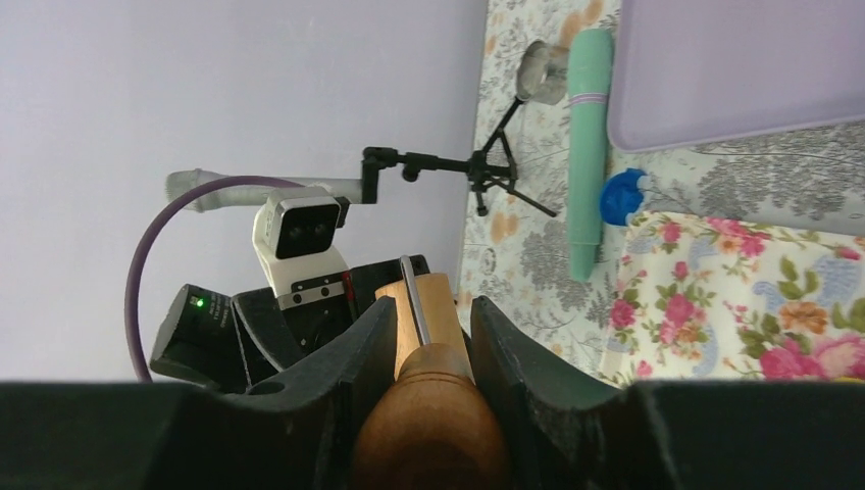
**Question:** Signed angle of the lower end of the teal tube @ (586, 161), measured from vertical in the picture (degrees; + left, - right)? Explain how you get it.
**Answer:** Ends: lower (582, 281); upper (590, 29)
Result: 2

